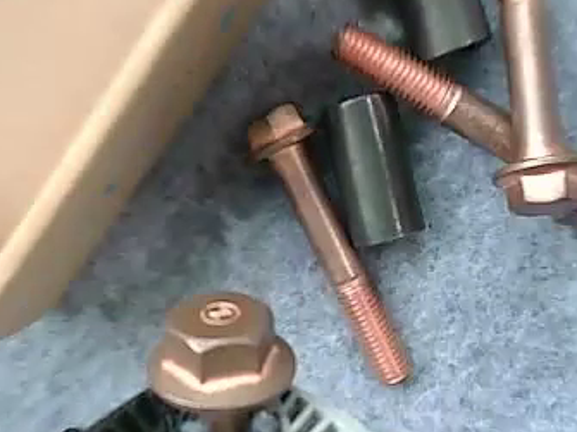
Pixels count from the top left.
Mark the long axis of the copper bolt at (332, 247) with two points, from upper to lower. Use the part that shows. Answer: (264, 113) and (401, 382)
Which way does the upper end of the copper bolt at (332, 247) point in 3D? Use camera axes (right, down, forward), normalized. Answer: x=-0.46, y=-0.88, z=-0.13
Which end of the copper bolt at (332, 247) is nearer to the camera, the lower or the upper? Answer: the upper end
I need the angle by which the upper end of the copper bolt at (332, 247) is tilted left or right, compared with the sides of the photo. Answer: 27 deg left
